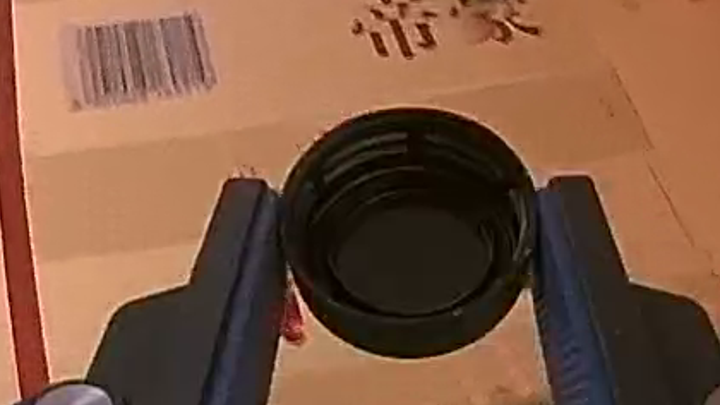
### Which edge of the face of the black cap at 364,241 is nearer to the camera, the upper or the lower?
The lower edge.

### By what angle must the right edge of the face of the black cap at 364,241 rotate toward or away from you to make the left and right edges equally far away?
Turn it 1° toward me.

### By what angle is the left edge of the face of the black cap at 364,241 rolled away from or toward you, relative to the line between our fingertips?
3° toward me.

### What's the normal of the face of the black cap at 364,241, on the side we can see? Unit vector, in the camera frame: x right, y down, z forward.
[0.02, -0.30, -0.95]

